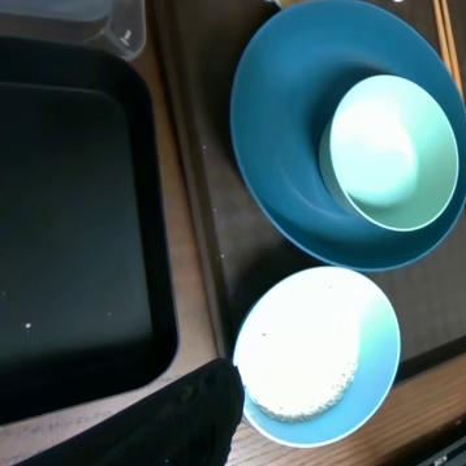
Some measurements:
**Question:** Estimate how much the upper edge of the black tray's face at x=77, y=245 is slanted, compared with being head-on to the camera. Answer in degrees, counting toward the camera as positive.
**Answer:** -1

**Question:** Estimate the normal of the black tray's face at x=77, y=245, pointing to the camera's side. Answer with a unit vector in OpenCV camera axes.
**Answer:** x=0.22, y=-0.05, z=-0.98

